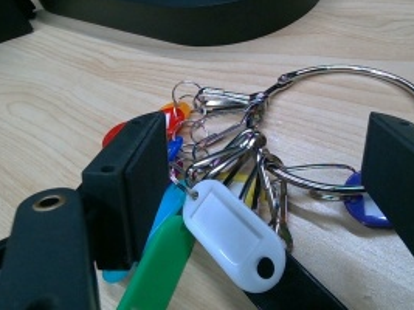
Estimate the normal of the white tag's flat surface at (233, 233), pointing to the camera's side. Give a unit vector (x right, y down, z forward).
[-0.45, -0.38, -0.81]
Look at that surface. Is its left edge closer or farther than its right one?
Farther.
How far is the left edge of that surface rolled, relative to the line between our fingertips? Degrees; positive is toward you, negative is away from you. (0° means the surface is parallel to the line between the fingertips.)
-23
